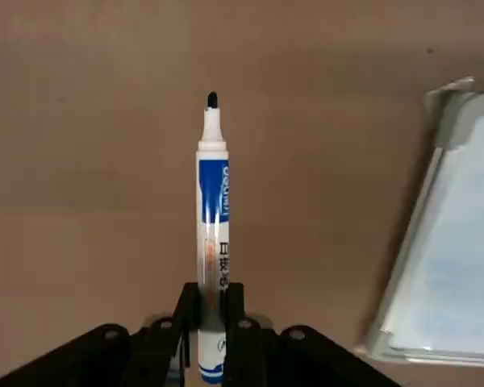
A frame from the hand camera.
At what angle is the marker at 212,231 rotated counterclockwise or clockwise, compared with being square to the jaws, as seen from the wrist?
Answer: 1° clockwise
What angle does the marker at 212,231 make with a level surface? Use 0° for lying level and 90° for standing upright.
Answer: 19°
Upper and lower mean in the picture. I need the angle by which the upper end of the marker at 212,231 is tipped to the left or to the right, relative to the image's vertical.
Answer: 0°
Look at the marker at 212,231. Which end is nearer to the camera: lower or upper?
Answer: the upper end
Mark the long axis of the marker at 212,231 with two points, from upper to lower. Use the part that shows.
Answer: 212,92 and 211,383
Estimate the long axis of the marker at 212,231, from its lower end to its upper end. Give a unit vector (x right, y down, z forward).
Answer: x=0.01, y=-1.00, z=-0.07
